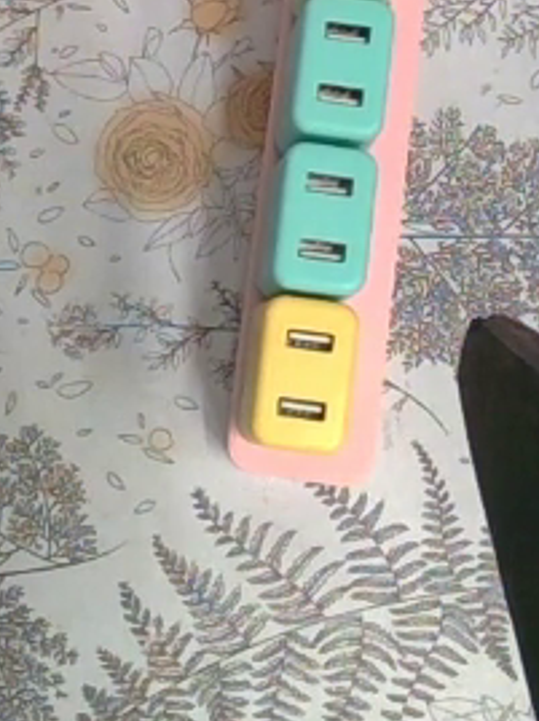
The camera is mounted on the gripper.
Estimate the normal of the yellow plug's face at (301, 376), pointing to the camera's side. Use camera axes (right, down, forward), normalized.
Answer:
x=0.09, y=0.00, z=-1.00
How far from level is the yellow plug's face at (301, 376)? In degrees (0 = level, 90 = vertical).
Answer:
2°.
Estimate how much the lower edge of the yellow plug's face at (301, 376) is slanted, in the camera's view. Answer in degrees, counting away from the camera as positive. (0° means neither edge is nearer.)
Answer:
1
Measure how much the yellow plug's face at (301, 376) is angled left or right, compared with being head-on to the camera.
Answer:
7° right.
